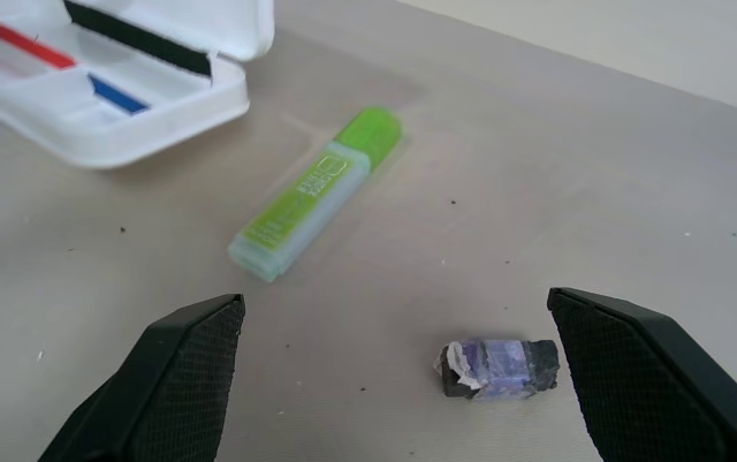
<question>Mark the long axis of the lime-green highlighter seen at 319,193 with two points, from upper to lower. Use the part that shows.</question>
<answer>392,114 and 247,271</answer>
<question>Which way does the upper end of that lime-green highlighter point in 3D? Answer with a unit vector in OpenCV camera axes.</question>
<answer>[0.49, -0.64, 0.60]</answer>
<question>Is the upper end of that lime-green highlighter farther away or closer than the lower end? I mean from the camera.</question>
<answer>farther away</answer>
